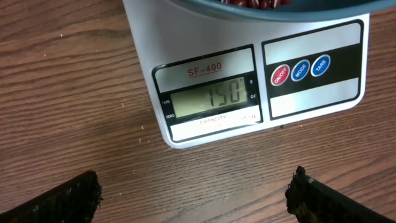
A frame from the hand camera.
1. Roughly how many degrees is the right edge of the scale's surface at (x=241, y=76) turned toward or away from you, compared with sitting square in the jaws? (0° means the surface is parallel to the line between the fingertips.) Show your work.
Normal (right, down, forward): [0.06, 0.30, -0.95]
Line between the fingertips: [1.00, 0.01, 0.00]
Result: away from me by 4 degrees
